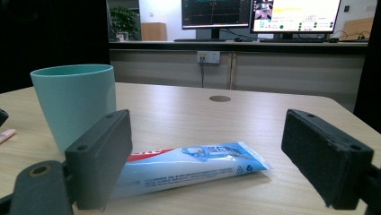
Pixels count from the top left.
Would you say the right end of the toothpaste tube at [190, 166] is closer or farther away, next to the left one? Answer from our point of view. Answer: Farther away
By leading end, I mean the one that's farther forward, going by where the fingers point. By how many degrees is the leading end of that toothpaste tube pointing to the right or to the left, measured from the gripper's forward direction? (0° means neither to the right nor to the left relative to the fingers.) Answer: 68 degrees right
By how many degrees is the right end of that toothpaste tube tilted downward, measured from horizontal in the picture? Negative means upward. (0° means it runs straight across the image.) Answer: -11
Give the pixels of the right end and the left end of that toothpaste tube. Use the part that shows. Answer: [267, 151] and [110, 181]
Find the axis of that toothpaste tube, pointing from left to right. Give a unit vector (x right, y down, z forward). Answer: x=0.93, y=-0.06, z=0.37
